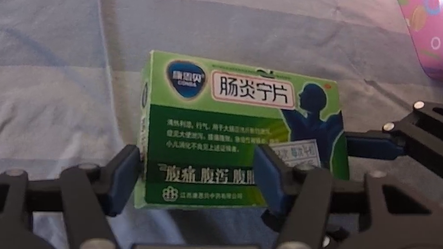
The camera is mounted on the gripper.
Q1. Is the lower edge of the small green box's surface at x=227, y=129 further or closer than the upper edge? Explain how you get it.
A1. Normal (right, down, forward): (0.38, -0.19, -0.90)
Result: closer

